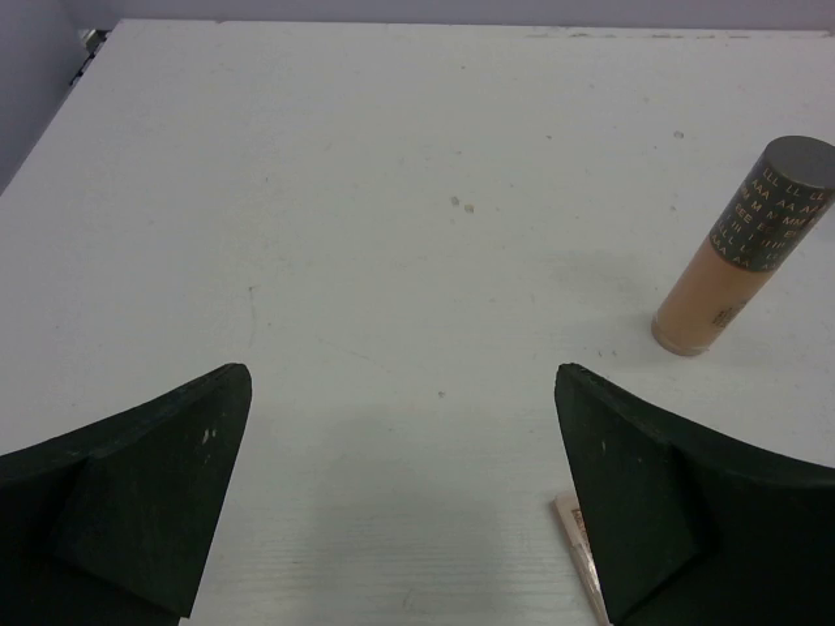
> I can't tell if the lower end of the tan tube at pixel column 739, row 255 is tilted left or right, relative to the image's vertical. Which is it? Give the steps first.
Ends: lower column 669, row 351; upper column 821, row 141
Result: left
